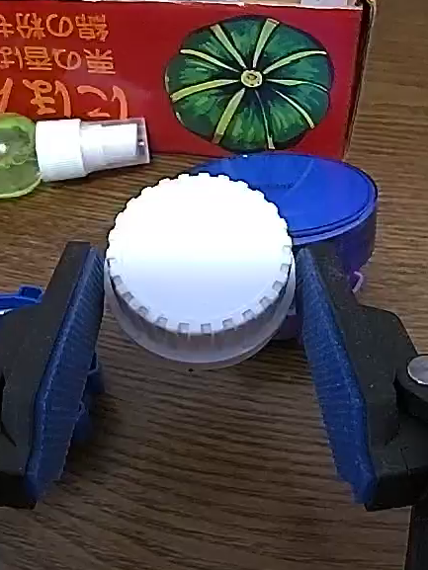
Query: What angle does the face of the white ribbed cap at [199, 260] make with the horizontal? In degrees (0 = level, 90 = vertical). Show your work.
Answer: Normal (right, down, forward): x=0.00, y=-0.49, z=-0.87
Up: x=-0.03, y=-0.60, z=-0.80
Result: 7°
